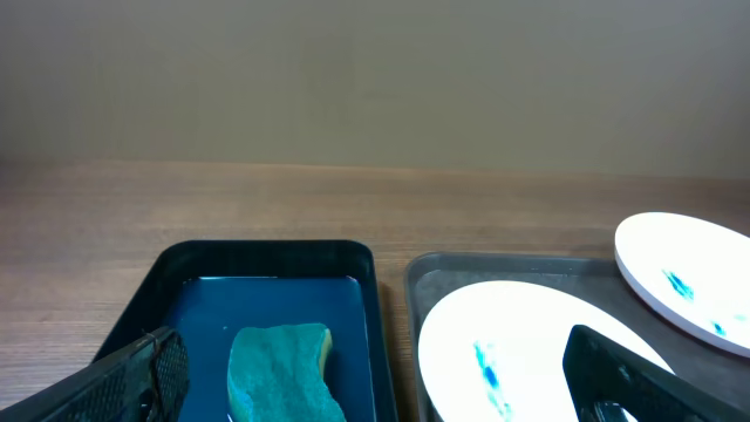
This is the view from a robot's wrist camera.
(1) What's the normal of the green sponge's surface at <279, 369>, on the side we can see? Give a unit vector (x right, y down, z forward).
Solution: x=0.05, y=-0.87, z=-0.50
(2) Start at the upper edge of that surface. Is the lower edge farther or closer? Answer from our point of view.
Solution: closer
